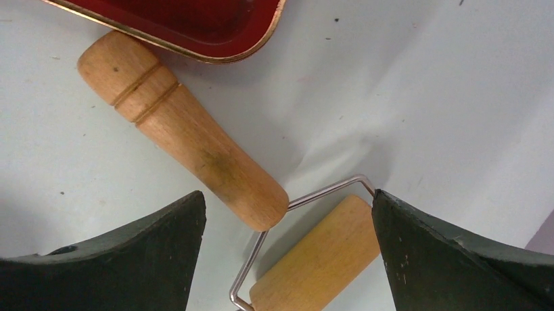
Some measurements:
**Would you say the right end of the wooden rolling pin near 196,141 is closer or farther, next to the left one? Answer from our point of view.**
farther

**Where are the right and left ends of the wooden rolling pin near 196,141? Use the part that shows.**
280,219 and 93,44

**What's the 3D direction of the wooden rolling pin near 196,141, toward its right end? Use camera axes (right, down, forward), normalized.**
x=0.62, y=0.67, z=0.41

